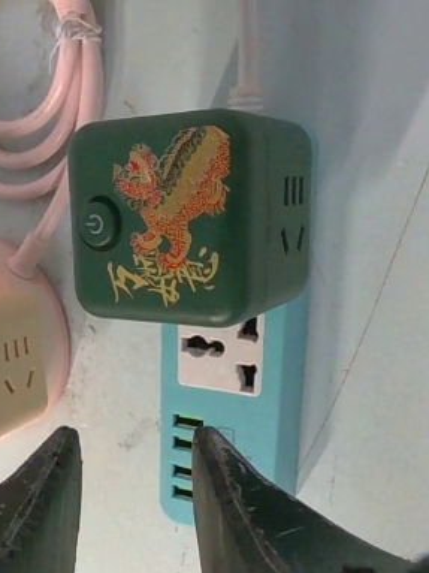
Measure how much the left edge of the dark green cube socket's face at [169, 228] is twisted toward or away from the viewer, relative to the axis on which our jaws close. Away by 32°.
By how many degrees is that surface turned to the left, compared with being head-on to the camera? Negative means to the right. 30
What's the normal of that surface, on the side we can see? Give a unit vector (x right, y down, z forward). [-0.43, 0.13, -0.89]
